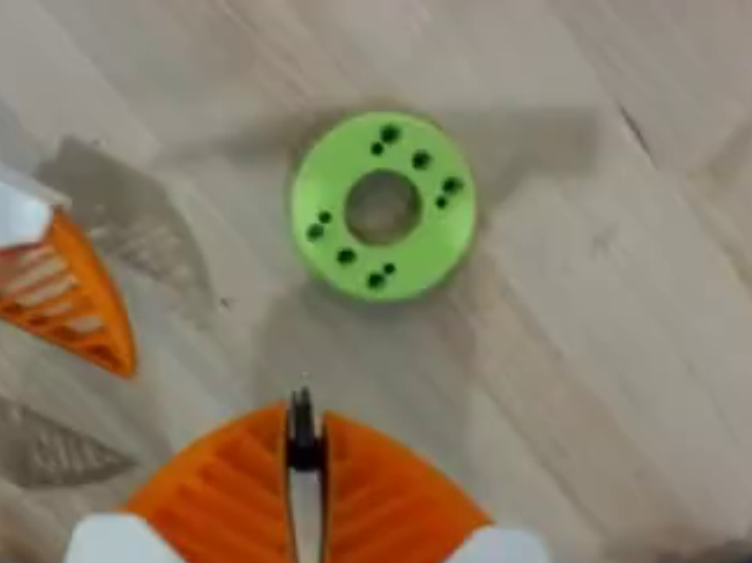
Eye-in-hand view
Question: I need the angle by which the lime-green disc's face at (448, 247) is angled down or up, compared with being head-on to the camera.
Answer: down by 8°

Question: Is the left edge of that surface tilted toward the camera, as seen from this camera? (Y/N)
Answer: Y

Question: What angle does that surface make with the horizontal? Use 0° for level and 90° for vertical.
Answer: 1°

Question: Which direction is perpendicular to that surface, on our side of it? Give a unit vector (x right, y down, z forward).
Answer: x=0.09, y=0.17, z=-0.98

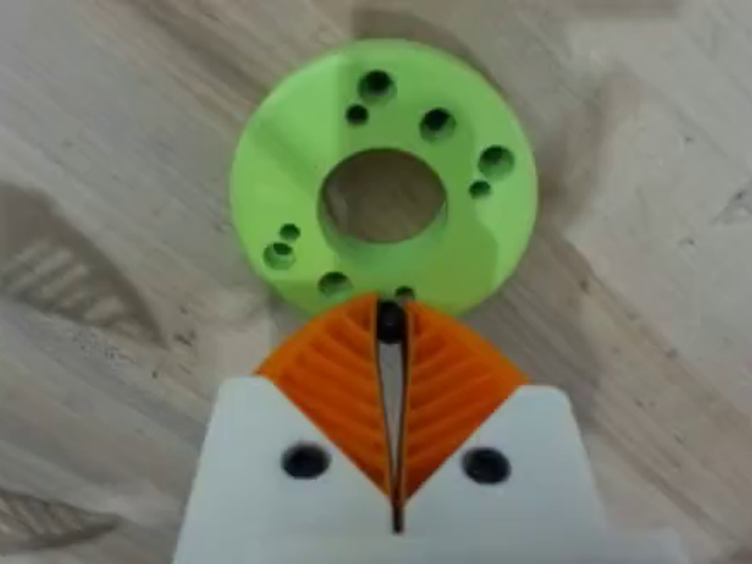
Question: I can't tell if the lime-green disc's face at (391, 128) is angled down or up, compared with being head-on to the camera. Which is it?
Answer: down

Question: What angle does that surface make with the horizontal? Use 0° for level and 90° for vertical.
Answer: 0°

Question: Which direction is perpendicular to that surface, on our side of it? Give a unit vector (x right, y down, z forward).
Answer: x=-0.01, y=0.47, z=-0.88

